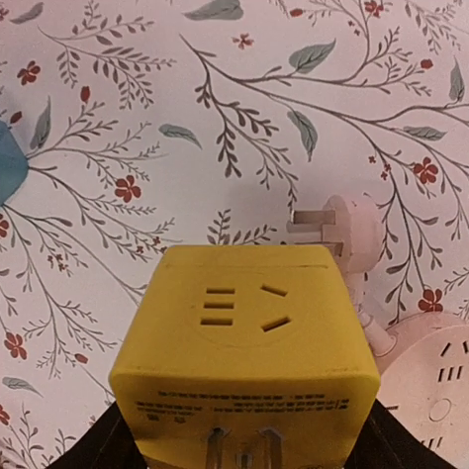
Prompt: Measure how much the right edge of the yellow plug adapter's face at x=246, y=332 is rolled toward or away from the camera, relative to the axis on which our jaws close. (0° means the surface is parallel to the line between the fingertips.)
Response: away from the camera by 1 deg

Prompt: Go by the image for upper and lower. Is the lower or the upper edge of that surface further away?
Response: the upper edge

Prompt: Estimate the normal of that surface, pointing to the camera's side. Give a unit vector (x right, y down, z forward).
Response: x=-0.01, y=-0.89, z=-0.46

